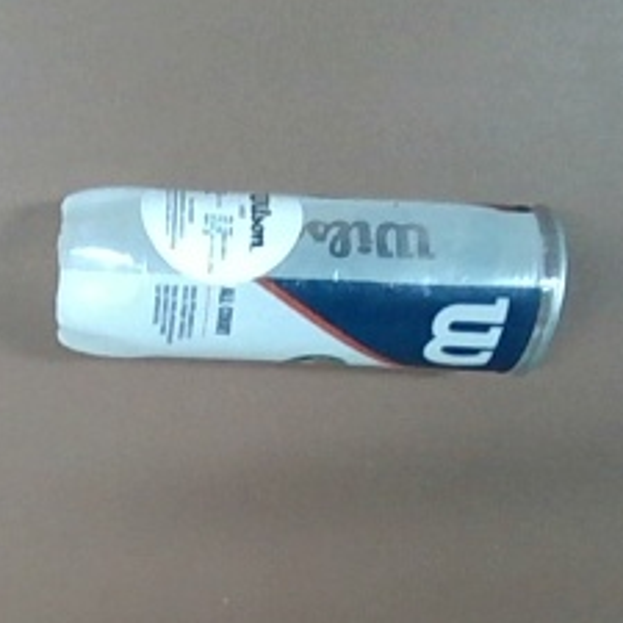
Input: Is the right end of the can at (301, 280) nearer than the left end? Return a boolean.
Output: false
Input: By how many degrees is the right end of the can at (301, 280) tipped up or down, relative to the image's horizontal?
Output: down by 3 degrees
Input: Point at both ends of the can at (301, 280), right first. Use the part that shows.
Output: (565, 294) and (57, 266)
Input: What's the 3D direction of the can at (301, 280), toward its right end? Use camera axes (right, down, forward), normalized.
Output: [0.98, 0.07, 0.19]
